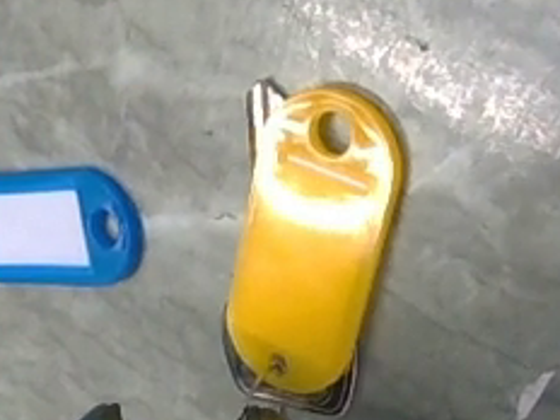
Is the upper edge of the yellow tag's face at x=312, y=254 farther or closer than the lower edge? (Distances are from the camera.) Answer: Closer.
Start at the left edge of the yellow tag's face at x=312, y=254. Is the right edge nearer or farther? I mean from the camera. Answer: Nearer.
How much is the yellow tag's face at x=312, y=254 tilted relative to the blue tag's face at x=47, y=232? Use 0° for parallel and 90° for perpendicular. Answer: 3°.
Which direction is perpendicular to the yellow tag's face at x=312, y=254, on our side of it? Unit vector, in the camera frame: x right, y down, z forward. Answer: [-0.51, 0.25, -0.83]
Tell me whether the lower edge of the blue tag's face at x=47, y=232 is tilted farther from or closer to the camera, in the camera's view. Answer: Farther.
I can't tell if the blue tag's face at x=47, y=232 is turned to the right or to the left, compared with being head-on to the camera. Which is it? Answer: Left.
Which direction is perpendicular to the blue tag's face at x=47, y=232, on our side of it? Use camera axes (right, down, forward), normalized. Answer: [-0.56, 0.24, -0.79]
